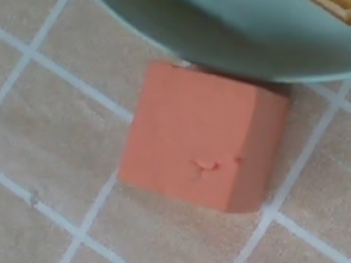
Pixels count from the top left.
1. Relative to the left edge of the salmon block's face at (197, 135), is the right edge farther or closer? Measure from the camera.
Closer
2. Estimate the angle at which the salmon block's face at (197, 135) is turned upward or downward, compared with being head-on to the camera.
Upward by 1 degree
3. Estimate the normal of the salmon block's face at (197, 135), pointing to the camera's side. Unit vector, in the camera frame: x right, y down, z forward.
x=-0.35, y=-0.03, z=-0.94
